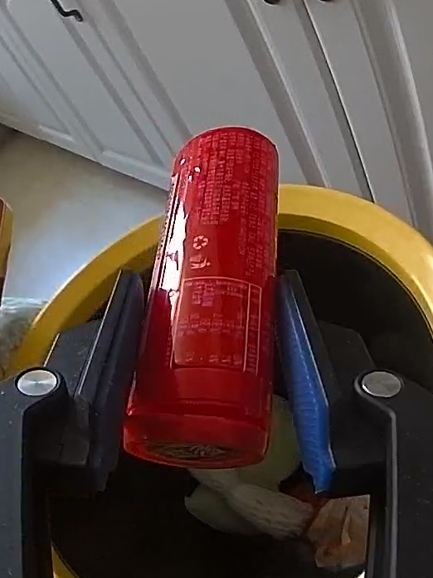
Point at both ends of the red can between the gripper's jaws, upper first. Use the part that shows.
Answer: [229, 125] and [194, 467]
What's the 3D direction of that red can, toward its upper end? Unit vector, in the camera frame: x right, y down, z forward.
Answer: x=0.08, y=-0.87, z=0.48
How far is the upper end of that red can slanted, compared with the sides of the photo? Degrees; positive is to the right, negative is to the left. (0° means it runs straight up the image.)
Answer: 6
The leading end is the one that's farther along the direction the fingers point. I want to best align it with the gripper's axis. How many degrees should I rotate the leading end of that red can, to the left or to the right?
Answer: turn it left by 6°
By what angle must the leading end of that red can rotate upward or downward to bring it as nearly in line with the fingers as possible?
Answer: turn it down by 32°
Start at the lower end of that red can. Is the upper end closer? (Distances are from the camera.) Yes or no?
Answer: no
